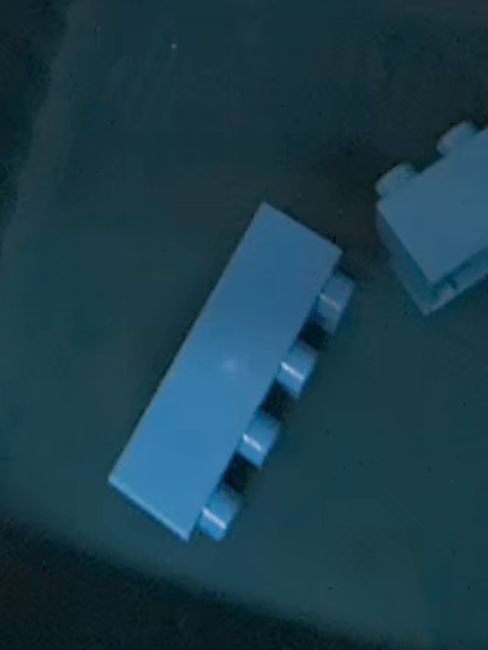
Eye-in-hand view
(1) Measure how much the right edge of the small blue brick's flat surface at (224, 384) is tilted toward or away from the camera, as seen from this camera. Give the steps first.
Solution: Normal (right, down, forward): [-0.06, -0.14, -0.99]
Result: 4 deg toward the camera.
